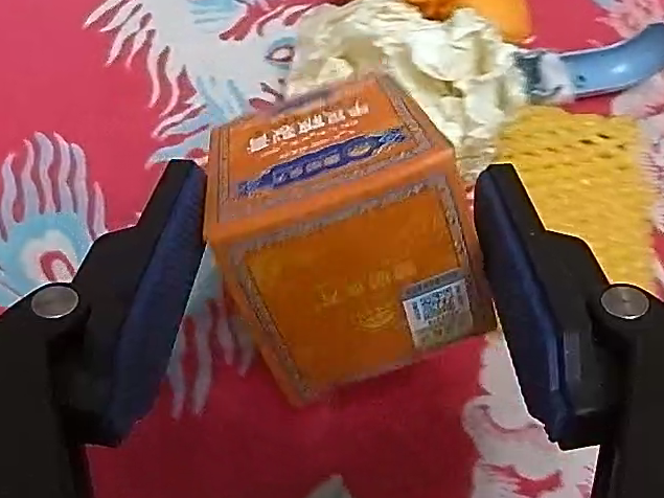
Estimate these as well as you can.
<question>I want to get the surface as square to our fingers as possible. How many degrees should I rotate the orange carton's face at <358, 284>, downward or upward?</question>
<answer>turn it down by 11 deg</answer>
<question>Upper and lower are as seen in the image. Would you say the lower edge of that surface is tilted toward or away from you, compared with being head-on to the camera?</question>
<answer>away</answer>
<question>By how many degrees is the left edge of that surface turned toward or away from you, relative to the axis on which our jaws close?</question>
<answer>toward by 8 deg</answer>
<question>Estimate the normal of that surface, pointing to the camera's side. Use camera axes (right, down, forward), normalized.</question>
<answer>x=0.12, y=0.43, z=-0.90</answer>
